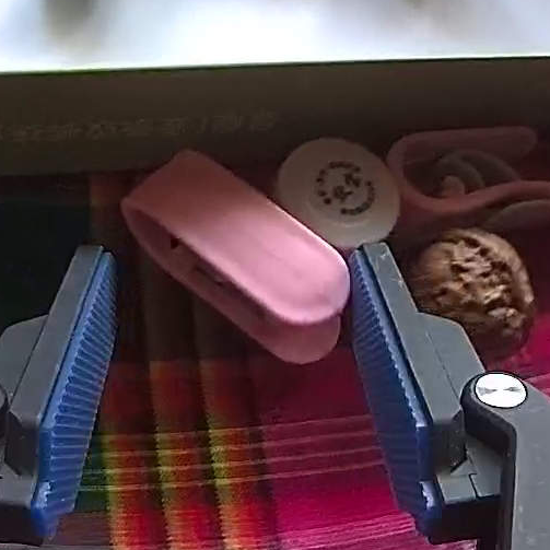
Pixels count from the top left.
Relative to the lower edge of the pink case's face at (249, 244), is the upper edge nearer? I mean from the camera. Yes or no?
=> No.
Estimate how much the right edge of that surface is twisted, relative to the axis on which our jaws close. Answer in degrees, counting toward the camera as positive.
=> -2
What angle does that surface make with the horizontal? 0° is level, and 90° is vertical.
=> 6°.
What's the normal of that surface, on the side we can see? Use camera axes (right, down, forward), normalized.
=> x=0.10, y=-0.43, z=-0.90
